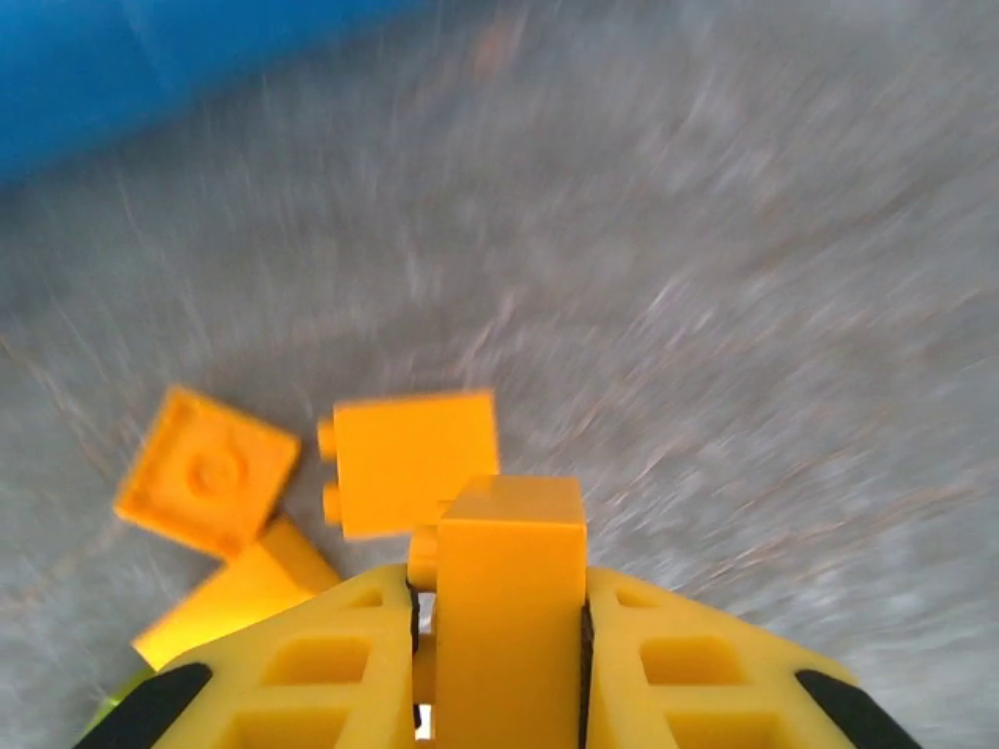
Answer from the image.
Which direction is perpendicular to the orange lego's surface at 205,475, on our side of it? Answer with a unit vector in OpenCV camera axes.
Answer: x=0.12, y=-0.07, z=-0.99
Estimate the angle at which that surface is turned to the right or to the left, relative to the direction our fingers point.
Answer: 9 deg to the right
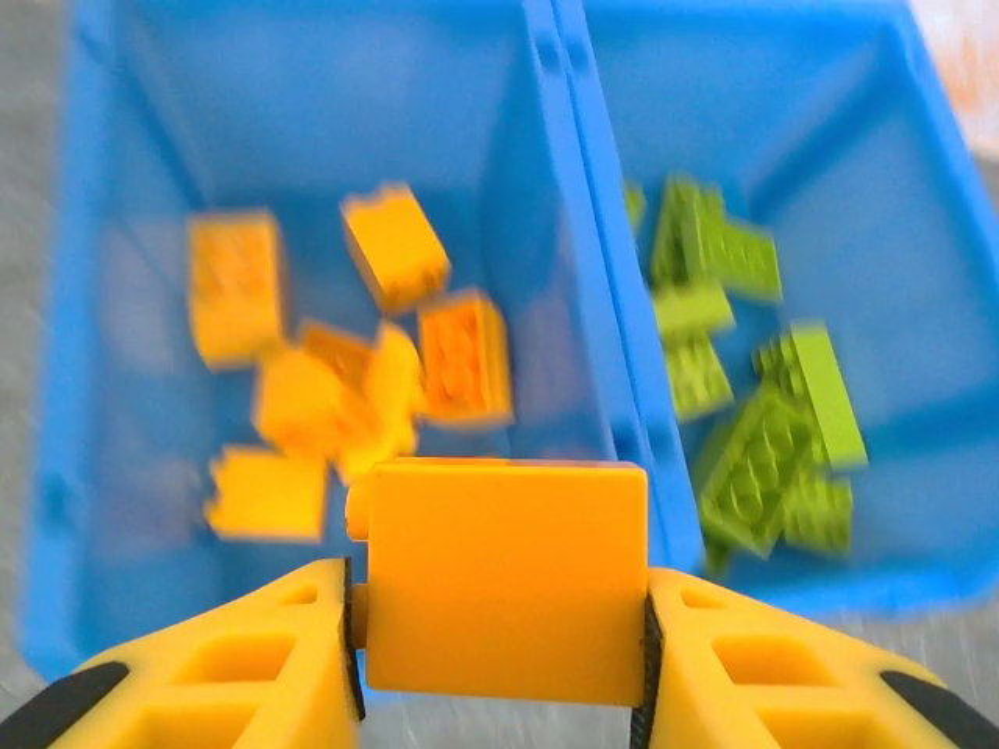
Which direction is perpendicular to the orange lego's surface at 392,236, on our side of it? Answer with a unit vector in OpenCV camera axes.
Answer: x=0.14, y=-0.31, z=-0.94
